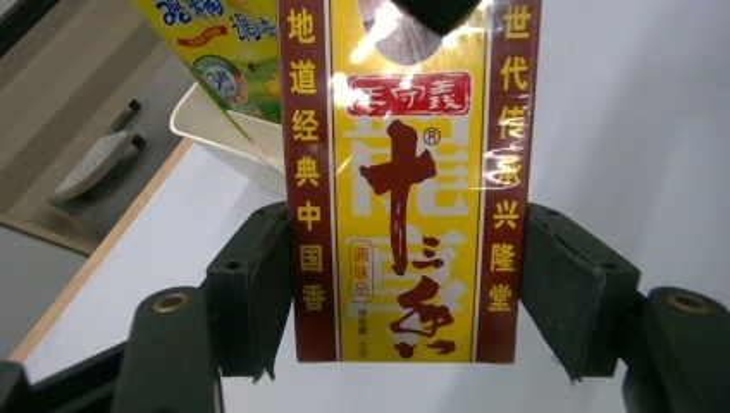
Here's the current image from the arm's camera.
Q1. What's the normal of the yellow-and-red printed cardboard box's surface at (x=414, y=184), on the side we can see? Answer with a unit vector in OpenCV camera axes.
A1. (-0.05, 0.12, -0.99)

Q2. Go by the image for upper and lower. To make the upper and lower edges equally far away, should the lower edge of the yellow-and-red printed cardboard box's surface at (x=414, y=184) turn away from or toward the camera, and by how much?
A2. turn it toward the camera by 4°

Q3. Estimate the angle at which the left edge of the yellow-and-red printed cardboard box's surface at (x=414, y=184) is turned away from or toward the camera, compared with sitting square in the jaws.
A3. away from the camera by 3°

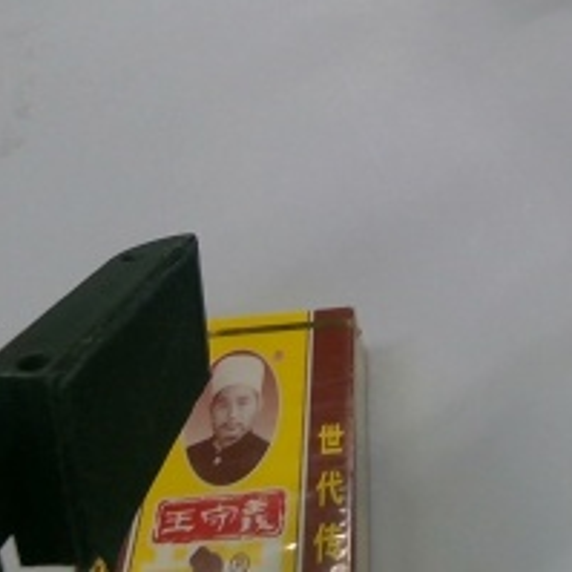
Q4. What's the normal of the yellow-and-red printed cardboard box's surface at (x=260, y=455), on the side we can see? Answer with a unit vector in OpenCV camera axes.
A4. (-0.24, -0.56, -0.79)

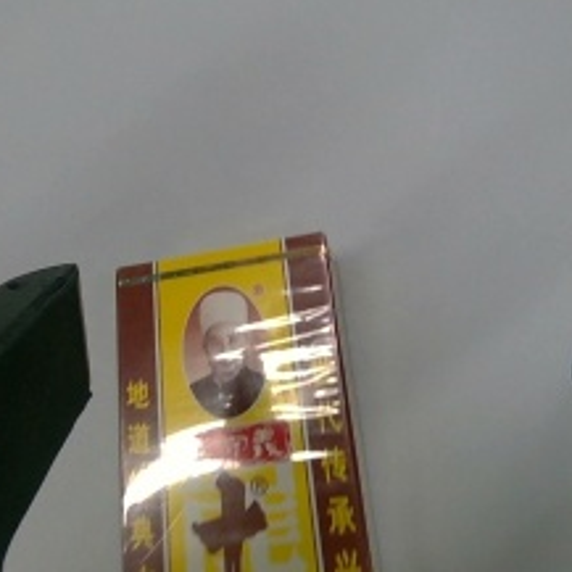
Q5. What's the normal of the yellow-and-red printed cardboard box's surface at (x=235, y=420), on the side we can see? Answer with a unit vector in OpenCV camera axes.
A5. (-0.19, -0.24, -0.95)

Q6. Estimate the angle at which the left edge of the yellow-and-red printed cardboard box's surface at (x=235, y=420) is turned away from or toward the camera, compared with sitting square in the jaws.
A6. away from the camera by 12°

